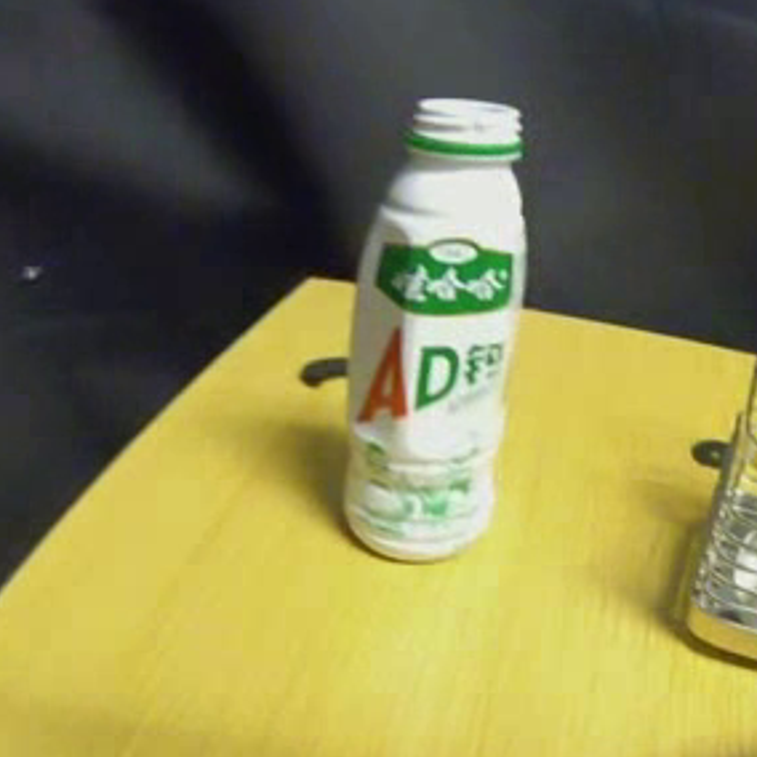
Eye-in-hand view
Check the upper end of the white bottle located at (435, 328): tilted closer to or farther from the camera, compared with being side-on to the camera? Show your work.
Ends: upper (470, 100); lower (416, 560)
Axis, lower to upper (right, down, forward): x=0.05, y=-0.96, z=-0.27
Result: closer to the camera
